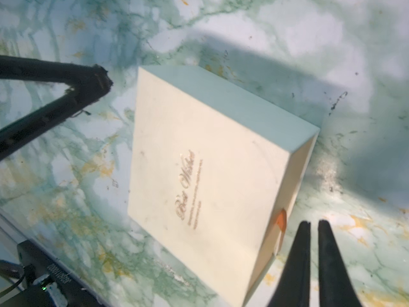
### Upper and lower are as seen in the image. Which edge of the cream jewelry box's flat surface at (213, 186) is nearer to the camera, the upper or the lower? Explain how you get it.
Normal (right, down, forward): [-0.72, 0.30, -0.63]
Result: The upper edge.

